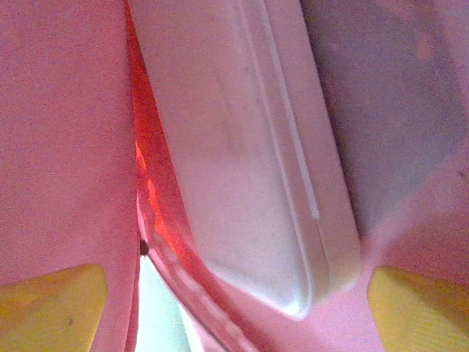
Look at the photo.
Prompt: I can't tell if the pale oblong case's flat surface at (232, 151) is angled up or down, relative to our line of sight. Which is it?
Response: Down.

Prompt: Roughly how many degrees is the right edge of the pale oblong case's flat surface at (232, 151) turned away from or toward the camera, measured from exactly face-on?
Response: 58° toward the camera.

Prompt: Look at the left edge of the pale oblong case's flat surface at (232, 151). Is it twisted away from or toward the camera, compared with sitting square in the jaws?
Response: Away from the camera.

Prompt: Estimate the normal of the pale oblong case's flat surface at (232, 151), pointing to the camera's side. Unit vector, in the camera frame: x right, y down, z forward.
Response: x=-0.83, y=0.23, z=-0.51

